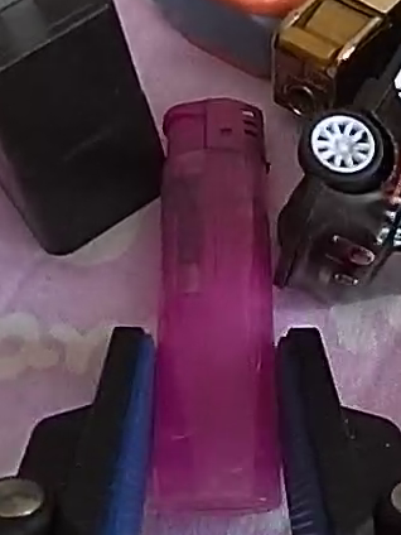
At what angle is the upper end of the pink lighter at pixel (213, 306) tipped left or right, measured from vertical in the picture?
Right by 1°
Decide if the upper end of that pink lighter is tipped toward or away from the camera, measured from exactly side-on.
Away from the camera
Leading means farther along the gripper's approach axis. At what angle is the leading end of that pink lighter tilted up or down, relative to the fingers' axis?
Up by 36°
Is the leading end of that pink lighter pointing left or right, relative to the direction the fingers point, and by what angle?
Right by 1°
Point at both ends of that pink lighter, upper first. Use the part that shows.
(215, 98) and (211, 513)
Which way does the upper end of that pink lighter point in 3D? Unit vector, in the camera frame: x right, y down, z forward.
[0.02, -0.86, 0.51]
